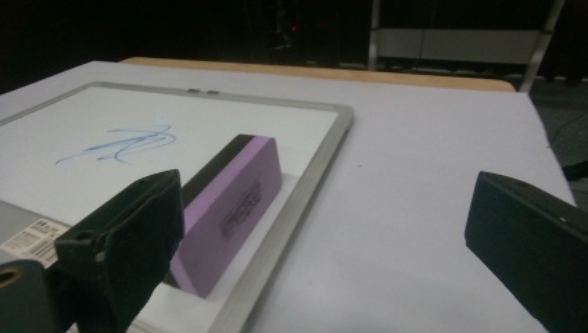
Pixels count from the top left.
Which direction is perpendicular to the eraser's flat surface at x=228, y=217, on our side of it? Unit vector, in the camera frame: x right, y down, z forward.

x=0.91, y=0.16, z=-0.39

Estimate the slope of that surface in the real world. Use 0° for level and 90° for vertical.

87 degrees

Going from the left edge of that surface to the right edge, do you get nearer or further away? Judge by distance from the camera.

Further away

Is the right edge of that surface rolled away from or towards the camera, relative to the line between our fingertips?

Away

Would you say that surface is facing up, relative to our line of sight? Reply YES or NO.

NO

